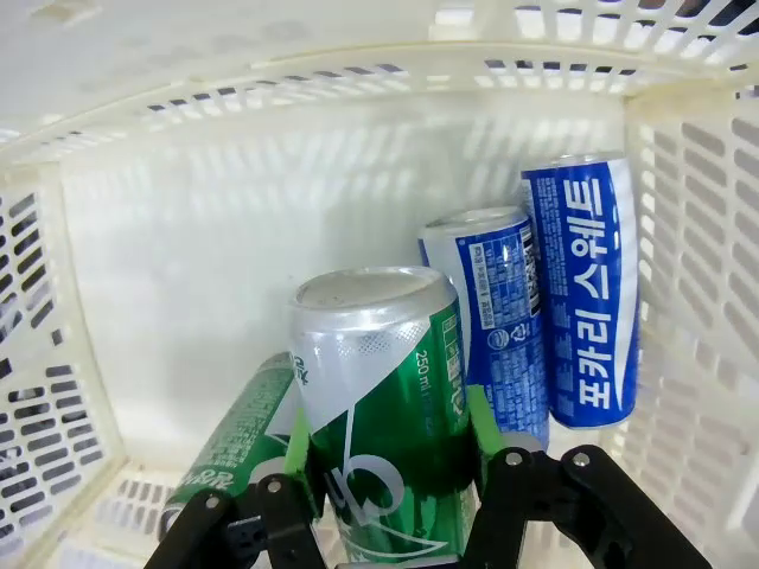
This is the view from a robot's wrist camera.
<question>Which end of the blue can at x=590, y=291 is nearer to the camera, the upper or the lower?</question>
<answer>upper</answer>
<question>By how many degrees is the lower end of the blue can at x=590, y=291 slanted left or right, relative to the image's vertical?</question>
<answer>right by 4 degrees</answer>
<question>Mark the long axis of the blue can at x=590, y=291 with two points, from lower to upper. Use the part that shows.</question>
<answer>x=592, y=427 and x=574, y=156</answer>
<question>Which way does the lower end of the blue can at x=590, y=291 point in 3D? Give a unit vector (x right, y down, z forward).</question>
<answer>[0.20, 0.96, 0.21]</answer>
